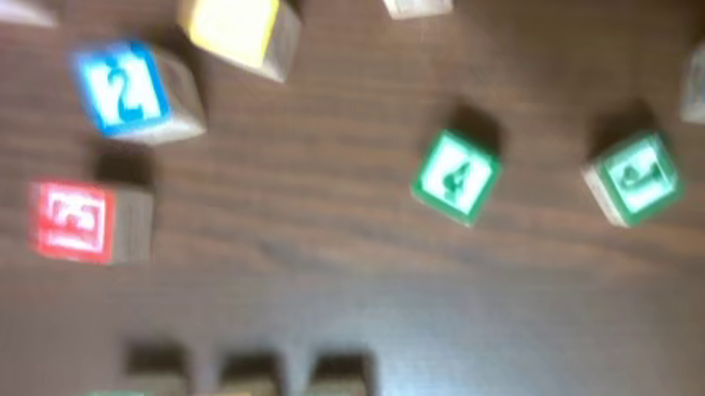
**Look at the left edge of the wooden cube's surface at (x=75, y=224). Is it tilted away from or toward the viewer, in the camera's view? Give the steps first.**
Normal (right, down, forward): x=-0.23, y=0.01, z=-0.97
Result: Away from the viewer.

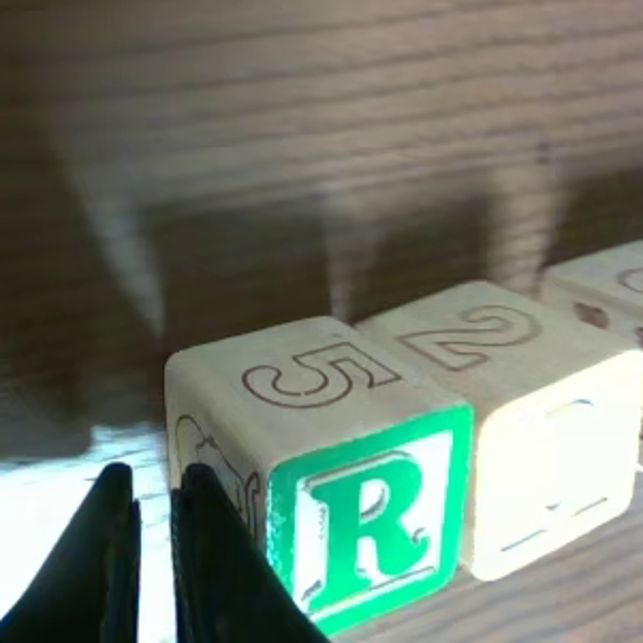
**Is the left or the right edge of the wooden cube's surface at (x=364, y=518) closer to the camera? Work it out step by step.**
Normal (right, down, forward): x=0.55, y=0.28, z=-0.79
Result: The left edge.

